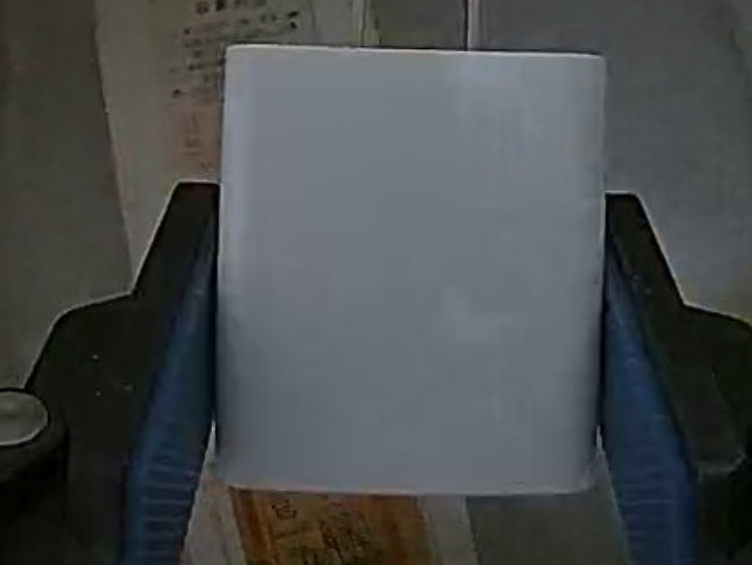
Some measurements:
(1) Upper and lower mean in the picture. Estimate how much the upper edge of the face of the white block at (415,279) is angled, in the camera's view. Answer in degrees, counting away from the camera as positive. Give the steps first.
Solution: Normal (right, down, forward): x=-0.05, y=0.04, z=-1.00
Result: -2
